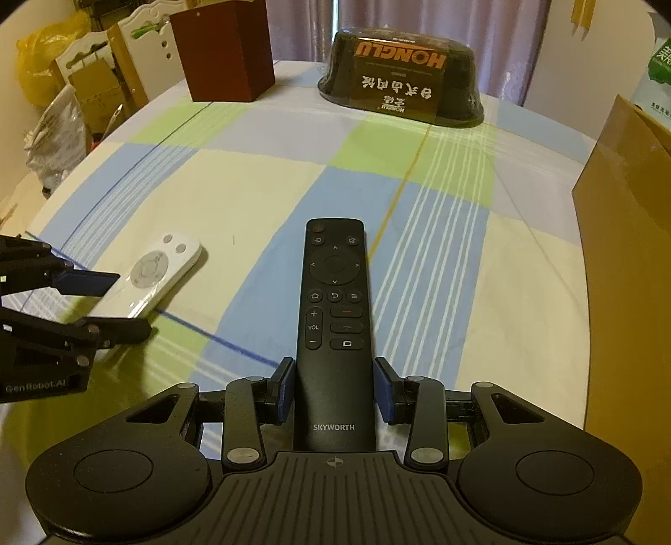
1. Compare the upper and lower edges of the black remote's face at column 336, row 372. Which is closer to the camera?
Lower.
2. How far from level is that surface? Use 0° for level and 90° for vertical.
3°.
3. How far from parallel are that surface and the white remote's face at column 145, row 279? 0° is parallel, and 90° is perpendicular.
4°.
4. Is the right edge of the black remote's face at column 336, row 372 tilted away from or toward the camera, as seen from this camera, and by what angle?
0°.
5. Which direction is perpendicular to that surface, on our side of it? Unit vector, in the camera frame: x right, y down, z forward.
(0.00, -0.60, -0.80)
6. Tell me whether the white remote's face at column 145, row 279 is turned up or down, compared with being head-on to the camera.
Up.
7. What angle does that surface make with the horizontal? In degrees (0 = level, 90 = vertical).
3°.
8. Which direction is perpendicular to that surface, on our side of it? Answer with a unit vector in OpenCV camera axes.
(0.05, -0.55, -0.83)
